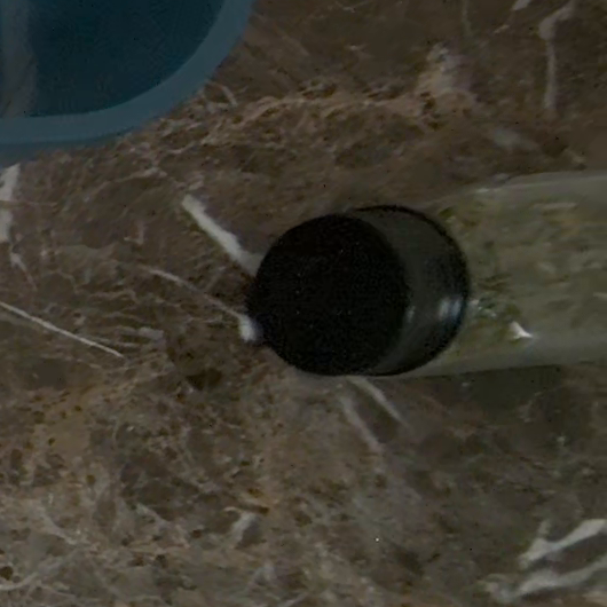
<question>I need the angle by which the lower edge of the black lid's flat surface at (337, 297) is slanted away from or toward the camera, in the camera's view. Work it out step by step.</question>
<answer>Normal (right, down, forward): [-0.71, 0.07, -0.70]
Result: Away from the camera by 6°</answer>
